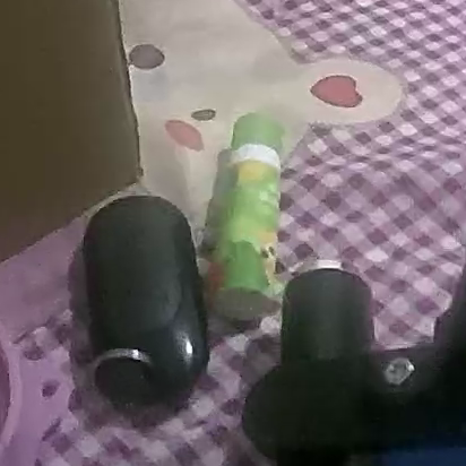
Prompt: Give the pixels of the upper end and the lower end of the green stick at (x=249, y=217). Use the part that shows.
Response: (x=258, y=113) and (x=240, y=322)

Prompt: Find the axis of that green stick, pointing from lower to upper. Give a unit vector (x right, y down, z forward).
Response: (0.08, -0.77, 0.63)

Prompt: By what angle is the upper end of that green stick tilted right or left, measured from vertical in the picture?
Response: Right by 5°.

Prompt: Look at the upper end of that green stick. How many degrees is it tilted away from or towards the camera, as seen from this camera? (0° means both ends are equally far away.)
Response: Away from the camera by 41°.

